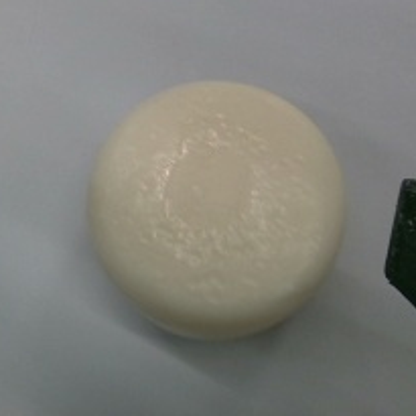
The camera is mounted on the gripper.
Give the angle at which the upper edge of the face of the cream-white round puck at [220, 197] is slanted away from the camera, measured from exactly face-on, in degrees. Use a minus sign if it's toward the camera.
15
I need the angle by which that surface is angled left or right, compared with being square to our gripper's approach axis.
11 degrees left
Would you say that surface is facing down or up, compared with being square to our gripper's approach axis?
up
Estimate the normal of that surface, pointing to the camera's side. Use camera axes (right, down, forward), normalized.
(-0.01, -0.24, -0.97)
